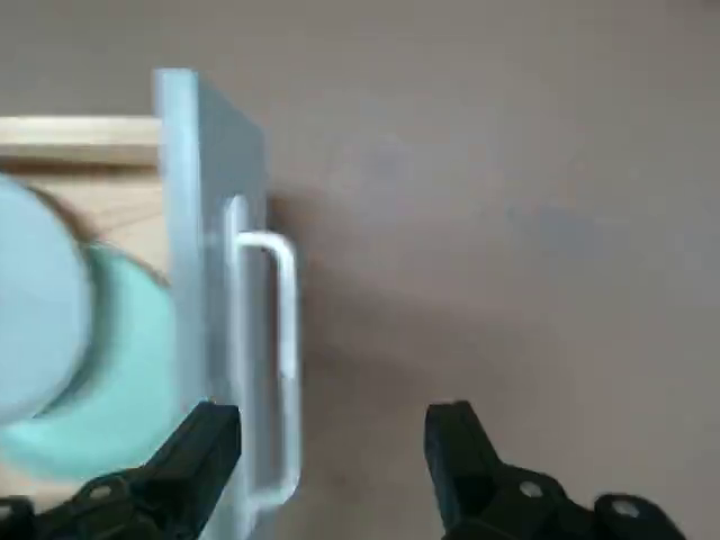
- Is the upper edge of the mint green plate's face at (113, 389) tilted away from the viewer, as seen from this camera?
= Nope.
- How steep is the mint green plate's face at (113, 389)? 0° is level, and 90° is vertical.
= 1°.
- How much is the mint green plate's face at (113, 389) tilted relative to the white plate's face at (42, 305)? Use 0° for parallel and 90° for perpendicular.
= 4°.
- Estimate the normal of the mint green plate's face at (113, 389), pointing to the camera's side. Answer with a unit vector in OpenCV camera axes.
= [0.01, 0.11, -0.99]
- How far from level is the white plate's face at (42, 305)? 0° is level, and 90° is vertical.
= 5°.
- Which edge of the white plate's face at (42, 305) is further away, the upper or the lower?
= The lower edge.
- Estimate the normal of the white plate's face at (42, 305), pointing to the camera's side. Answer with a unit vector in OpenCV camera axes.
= [0.07, 0.09, -0.99]
